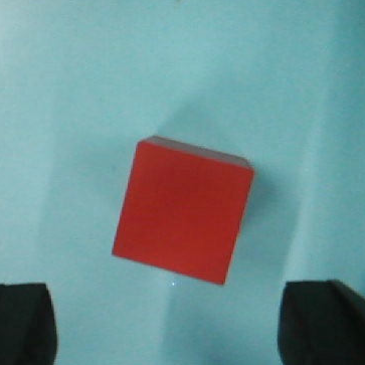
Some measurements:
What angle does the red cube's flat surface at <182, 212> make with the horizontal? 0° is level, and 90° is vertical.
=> 1 degree.
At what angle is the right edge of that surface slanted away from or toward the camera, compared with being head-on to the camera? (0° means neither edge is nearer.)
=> 4 degrees toward.
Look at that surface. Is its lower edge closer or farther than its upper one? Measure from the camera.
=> Farther.
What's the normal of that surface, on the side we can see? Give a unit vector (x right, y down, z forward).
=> [-0.07, 0.12, -0.99]
